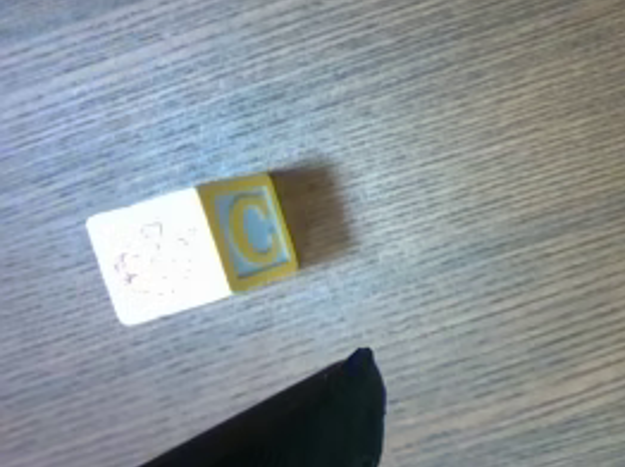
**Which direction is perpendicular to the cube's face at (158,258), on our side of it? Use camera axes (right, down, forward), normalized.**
[-0.50, 0.20, -0.84]

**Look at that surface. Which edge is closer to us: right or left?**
The right edge.

